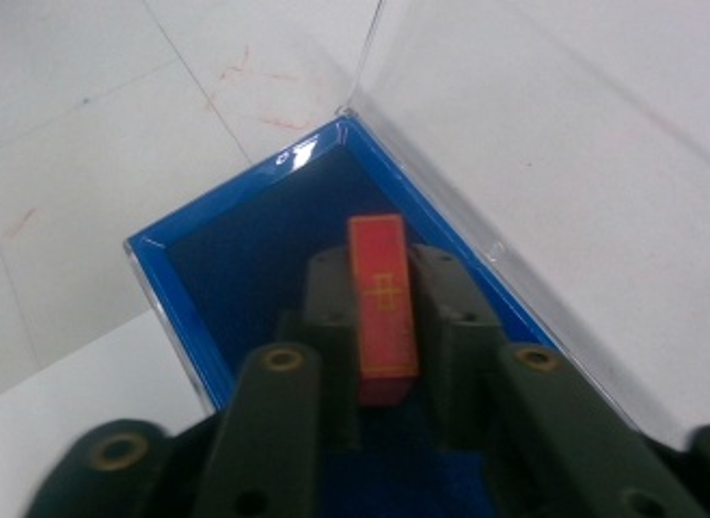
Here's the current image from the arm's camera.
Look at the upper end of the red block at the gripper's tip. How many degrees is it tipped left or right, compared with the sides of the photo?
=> Left by 7 degrees
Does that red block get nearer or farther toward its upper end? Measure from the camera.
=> Farther
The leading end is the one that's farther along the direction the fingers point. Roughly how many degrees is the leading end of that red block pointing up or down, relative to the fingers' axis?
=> Up by 48 degrees
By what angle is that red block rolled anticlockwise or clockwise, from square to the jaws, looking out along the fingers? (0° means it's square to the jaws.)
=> Anticlockwise by 6 degrees
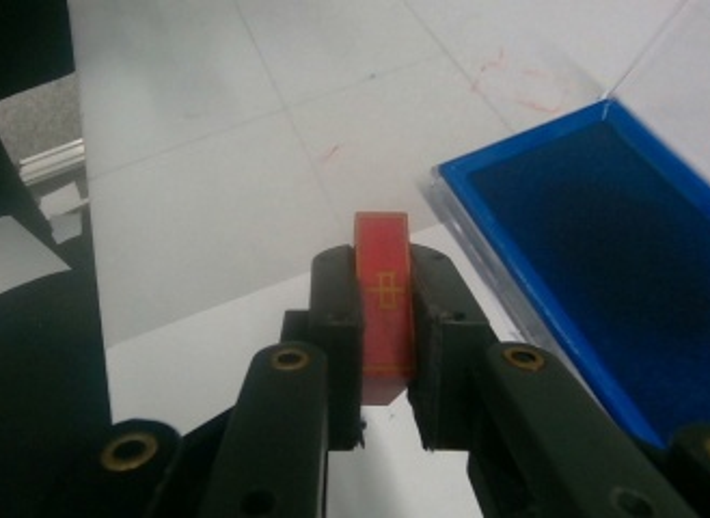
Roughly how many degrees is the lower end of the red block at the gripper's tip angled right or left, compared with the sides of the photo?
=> Right by 1 degree
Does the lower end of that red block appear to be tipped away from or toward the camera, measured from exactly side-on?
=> Toward
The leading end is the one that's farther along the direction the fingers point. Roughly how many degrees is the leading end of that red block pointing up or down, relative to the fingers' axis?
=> Up by 47 degrees
